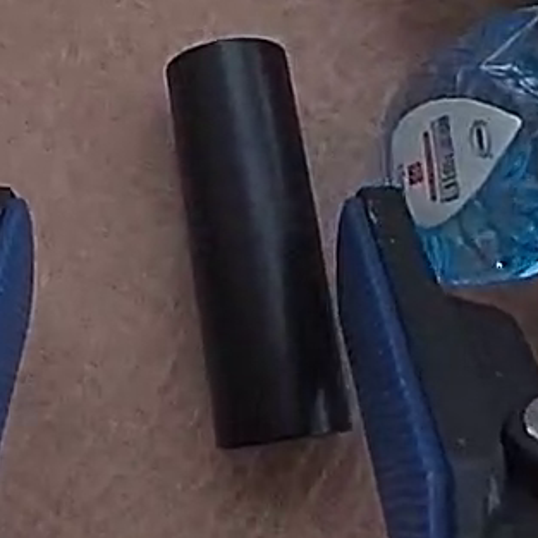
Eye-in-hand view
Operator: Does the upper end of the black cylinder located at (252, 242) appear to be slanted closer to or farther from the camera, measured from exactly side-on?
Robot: Farther from the camera
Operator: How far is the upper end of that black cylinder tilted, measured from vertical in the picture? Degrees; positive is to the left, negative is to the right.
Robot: 9
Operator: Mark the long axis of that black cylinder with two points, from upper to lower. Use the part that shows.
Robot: (219, 39) and (285, 444)
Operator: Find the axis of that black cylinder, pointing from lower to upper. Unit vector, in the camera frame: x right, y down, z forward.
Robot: (-0.16, -0.97, 0.15)
